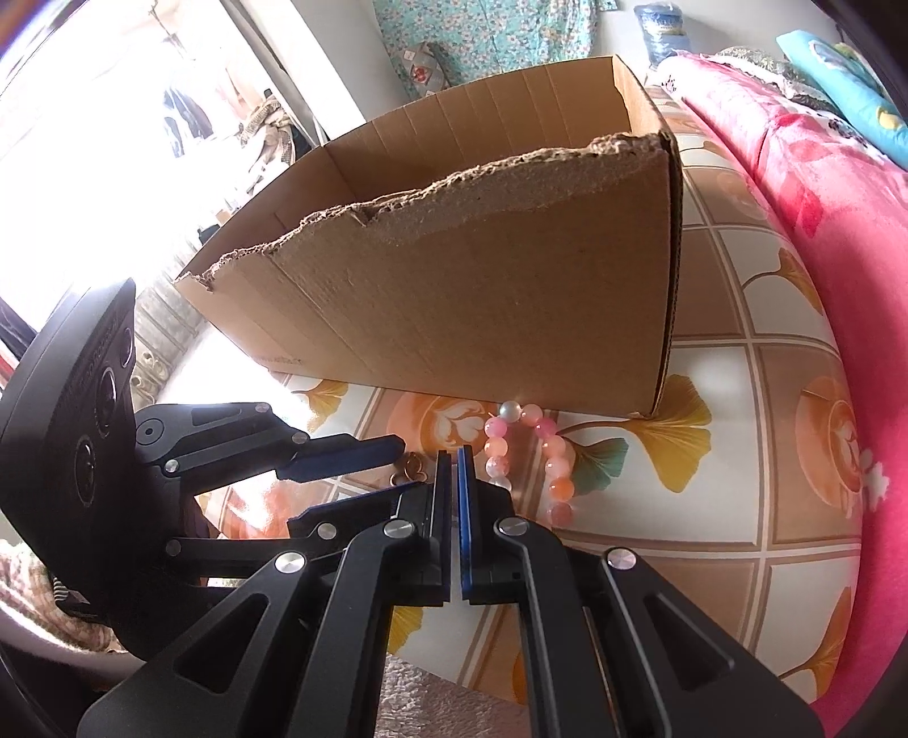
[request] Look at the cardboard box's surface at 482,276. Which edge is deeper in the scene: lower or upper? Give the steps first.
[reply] Normal (right, down, forward): [-0.33, 0.83, -0.46]
Result: the lower edge
